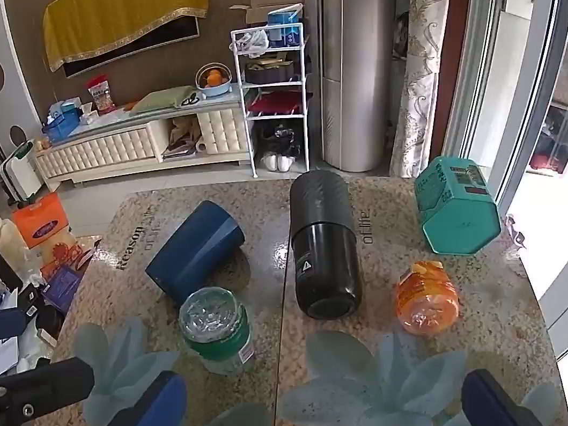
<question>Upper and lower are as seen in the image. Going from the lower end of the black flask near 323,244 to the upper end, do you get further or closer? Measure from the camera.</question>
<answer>Further</answer>
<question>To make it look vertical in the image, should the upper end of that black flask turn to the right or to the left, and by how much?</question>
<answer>Turn it 9 degrees to the right</answer>
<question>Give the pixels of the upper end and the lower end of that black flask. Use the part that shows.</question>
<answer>312,170 and 335,318</answer>
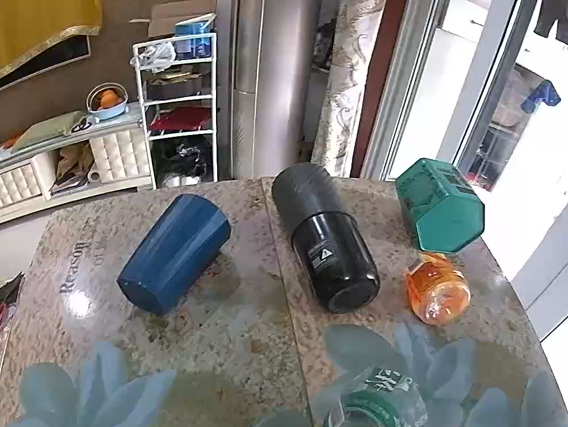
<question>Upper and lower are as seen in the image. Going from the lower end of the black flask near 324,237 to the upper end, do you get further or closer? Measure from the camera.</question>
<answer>Further</answer>
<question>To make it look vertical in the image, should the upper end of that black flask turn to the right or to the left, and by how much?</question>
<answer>Turn it 23 degrees to the right</answer>
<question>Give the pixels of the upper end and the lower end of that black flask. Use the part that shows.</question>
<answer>293,165 and 353,310</answer>
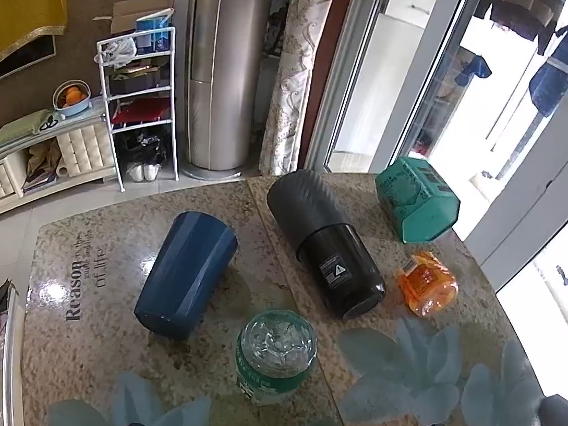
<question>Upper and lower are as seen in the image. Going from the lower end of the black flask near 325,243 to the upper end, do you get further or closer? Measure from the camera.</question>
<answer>Further</answer>
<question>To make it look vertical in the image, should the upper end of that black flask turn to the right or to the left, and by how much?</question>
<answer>Turn it 30 degrees to the right</answer>
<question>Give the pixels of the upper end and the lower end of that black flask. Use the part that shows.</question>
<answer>285,174 and 364,313</answer>
